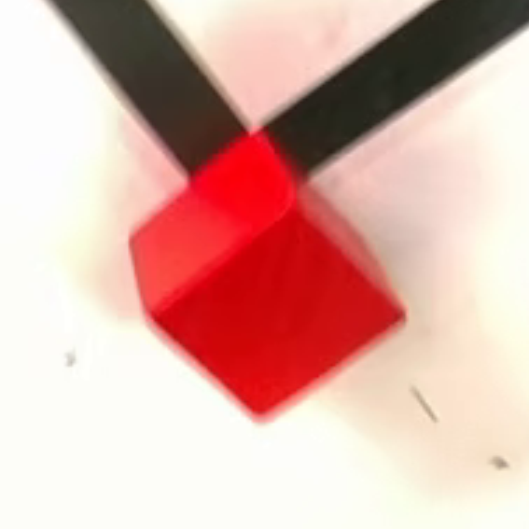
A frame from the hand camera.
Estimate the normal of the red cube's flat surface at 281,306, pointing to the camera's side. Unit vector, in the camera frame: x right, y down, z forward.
(0.19, 0.47, -0.86)
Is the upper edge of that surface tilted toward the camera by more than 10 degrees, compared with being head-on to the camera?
Yes.
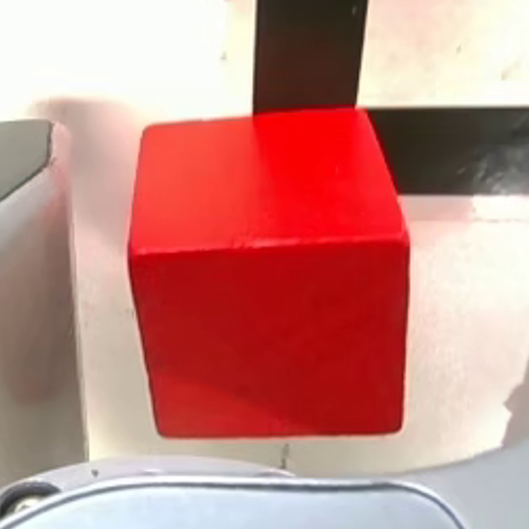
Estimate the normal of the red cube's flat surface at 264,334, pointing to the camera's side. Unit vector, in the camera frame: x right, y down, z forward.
(0.05, 0.56, -0.82)
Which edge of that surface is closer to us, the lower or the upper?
Upper.
